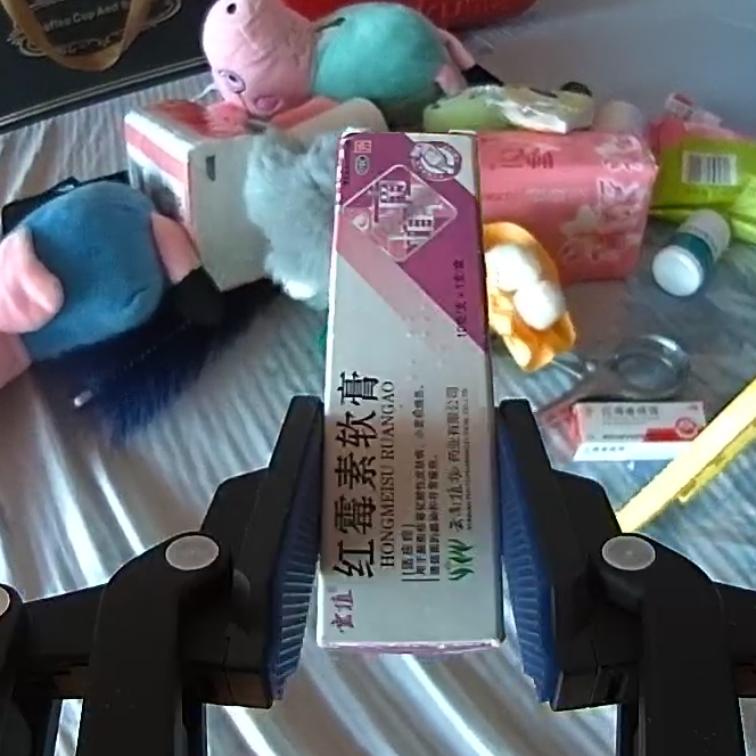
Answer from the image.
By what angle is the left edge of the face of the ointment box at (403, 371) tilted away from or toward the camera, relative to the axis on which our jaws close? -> Toward by 3°.
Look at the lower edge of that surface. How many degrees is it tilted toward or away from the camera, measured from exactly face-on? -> Toward by 21°.
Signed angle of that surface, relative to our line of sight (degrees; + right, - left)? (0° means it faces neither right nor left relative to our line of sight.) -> 3
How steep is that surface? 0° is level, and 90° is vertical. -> 17°.
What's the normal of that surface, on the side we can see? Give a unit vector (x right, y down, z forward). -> [0.02, -0.35, -0.94]
